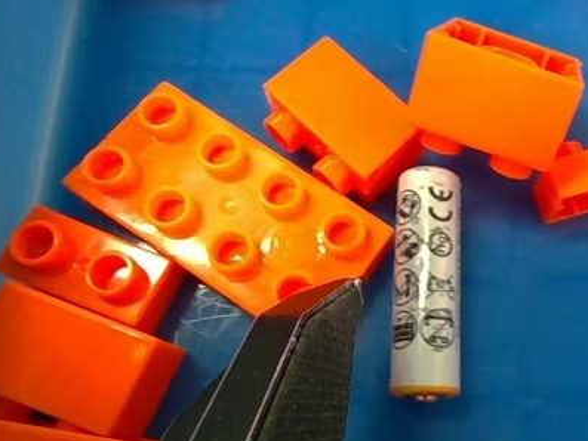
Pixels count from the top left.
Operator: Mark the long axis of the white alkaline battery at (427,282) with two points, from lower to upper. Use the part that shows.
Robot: (423,398) and (432,168)
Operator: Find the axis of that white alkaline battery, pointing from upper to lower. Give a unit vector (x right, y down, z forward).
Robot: (-0.10, 0.95, -0.30)
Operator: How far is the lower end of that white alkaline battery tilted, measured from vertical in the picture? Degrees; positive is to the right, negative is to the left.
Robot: -2
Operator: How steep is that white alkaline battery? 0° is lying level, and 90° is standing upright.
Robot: 5 degrees
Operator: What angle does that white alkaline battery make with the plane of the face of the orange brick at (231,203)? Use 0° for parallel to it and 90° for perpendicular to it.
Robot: 2 degrees
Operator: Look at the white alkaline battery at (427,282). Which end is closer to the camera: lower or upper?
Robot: Lower
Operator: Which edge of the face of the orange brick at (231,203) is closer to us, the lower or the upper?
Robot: Lower
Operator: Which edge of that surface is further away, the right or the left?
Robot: Left
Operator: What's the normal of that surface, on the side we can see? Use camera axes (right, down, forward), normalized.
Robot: (-0.11, -0.35, -0.93)
